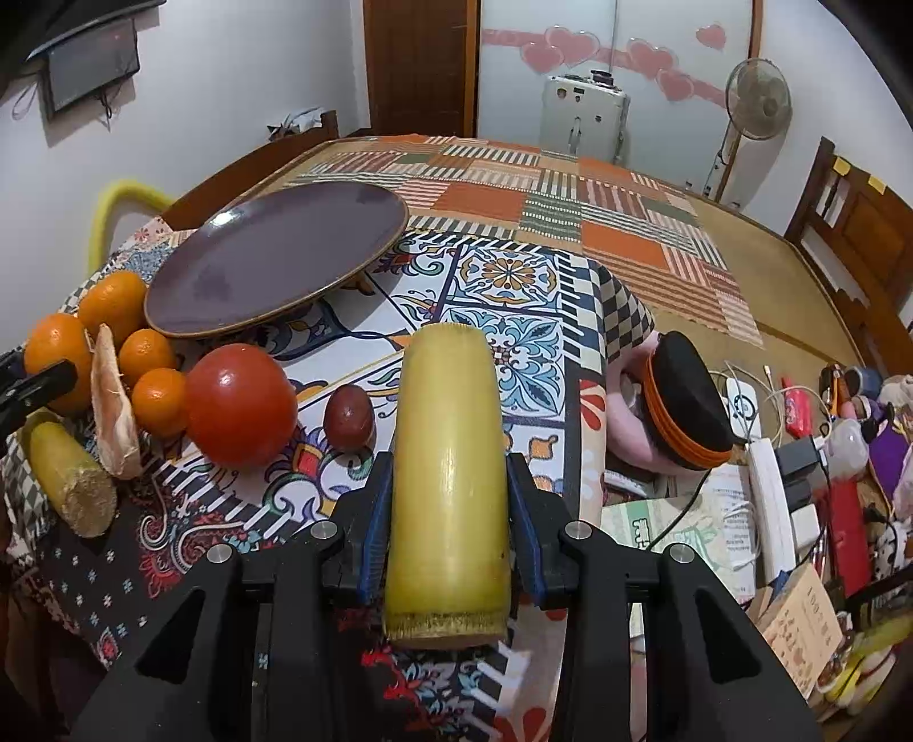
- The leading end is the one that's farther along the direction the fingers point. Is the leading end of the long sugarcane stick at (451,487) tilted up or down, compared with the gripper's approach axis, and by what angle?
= 38 degrees up
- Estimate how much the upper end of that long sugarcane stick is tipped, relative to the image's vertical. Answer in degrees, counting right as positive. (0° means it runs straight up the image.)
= -1
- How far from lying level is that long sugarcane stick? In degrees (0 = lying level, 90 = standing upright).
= 1 degree
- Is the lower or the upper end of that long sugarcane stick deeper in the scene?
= upper
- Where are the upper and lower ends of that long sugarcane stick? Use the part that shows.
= (448,322) and (453,649)
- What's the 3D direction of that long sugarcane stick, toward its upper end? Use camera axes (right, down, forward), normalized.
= (-0.03, -0.78, 0.63)
